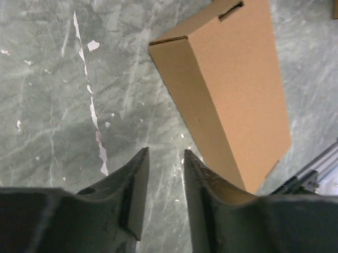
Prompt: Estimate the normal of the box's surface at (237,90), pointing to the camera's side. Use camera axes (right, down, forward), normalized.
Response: [0.56, 0.22, -0.80]

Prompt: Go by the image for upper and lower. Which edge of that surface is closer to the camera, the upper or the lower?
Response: Upper.

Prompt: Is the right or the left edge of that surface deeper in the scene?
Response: Right.

